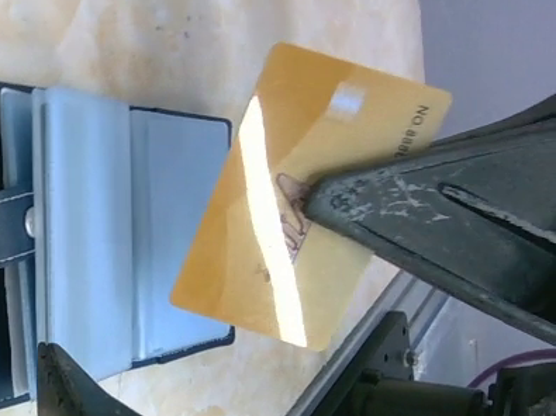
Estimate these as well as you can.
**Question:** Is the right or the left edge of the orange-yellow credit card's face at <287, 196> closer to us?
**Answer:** The left edge.

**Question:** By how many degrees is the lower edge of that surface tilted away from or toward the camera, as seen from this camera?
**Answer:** 7 degrees away from the camera.

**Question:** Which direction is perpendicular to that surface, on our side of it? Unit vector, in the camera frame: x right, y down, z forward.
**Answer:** [0.32, 0.14, -0.94]

